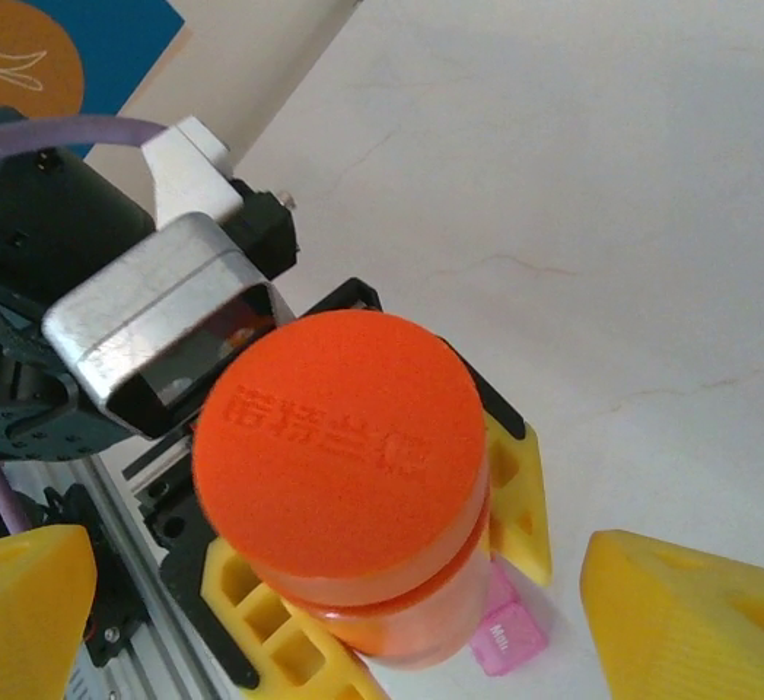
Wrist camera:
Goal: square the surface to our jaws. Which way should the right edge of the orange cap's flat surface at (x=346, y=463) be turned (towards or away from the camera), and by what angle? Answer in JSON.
{"turn": "away", "degrees": 7}

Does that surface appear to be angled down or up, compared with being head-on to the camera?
up

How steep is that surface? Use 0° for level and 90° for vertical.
25°

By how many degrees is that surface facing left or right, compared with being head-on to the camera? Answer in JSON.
{"direction": "left", "degrees": 6}

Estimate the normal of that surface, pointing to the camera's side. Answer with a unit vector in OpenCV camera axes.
(-0.05, -0.53, -0.85)

